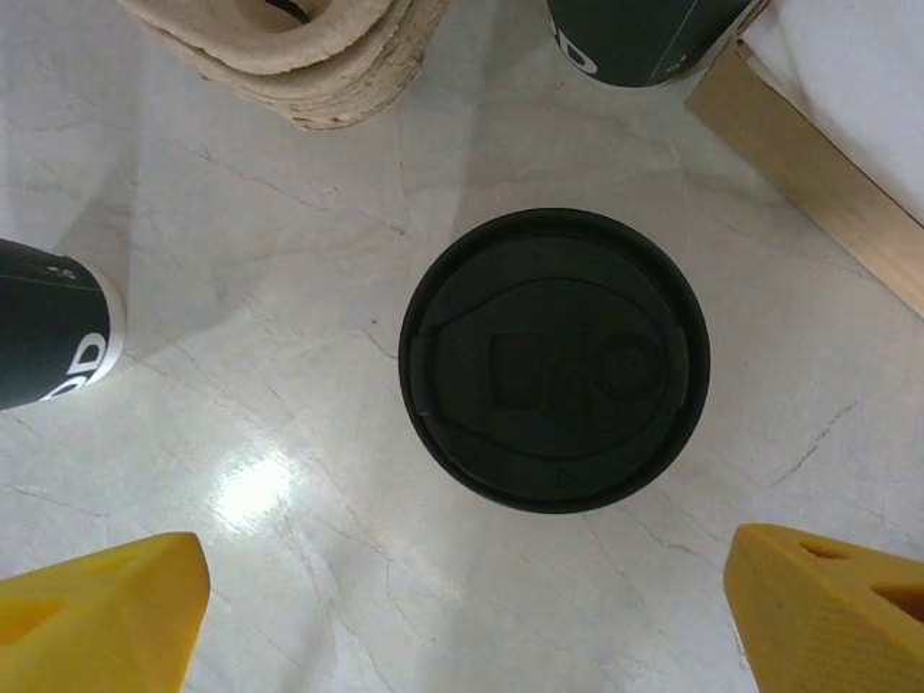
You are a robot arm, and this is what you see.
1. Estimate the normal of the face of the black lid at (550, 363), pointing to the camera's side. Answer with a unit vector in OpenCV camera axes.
[-0.17, 0.09, -0.98]
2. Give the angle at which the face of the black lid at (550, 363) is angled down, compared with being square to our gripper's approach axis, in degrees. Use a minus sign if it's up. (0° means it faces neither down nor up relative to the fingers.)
-21
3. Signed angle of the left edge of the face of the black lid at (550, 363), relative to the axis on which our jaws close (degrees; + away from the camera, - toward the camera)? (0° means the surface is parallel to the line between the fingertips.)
10
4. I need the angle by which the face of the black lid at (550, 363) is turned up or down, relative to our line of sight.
down by 7°
